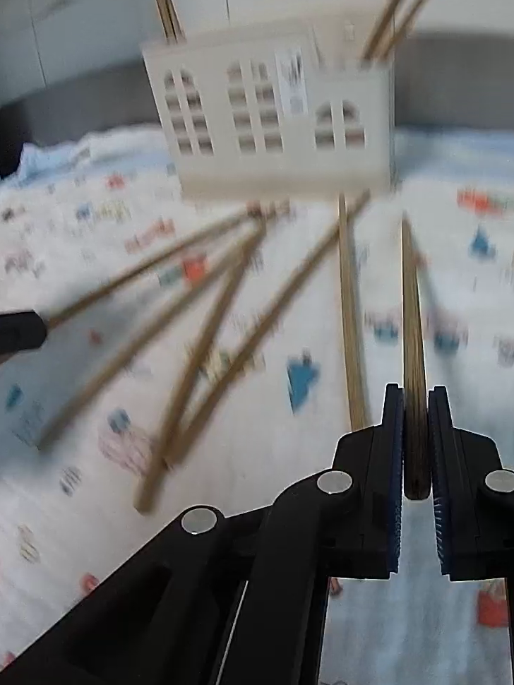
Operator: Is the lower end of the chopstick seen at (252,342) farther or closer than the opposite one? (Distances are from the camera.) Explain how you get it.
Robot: Ends: lower (170,464); upper (341,223)
Axis, upper to lower (right, down, forward): [-0.52, 0.72, -0.45]
Result: closer
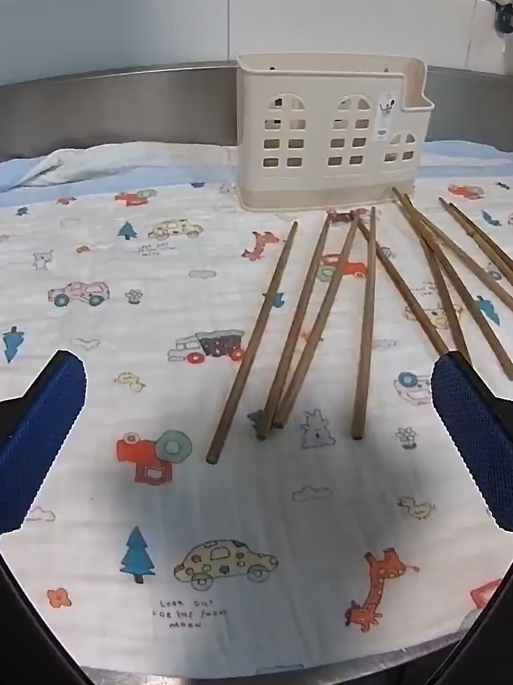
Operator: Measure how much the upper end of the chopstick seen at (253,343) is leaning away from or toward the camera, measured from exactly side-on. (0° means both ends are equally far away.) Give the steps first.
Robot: Ends: upper (295,221); lower (209,463)
Axis, lower to upper (right, down, forward): [0.26, -0.76, 0.60]
Result: away from the camera by 40 degrees
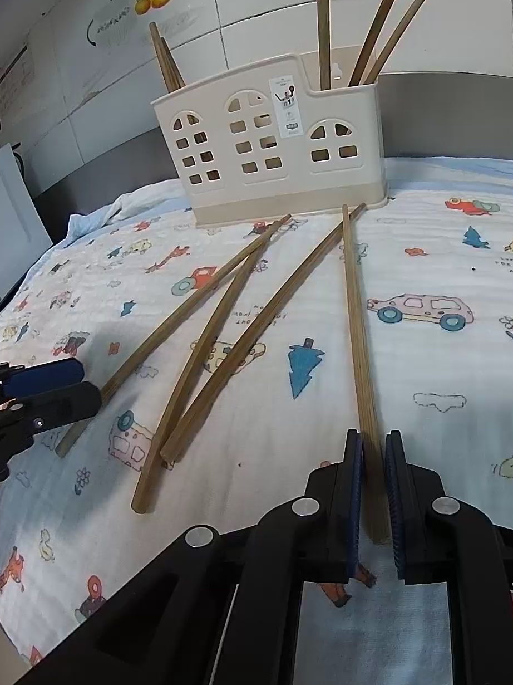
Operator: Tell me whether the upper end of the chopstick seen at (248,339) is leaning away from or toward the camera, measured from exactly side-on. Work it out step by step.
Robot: Ends: upper (342,225); lower (166,461)
Axis, lower to upper (right, down, forward): [0.53, -0.71, 0.46]
Result: away from the camera
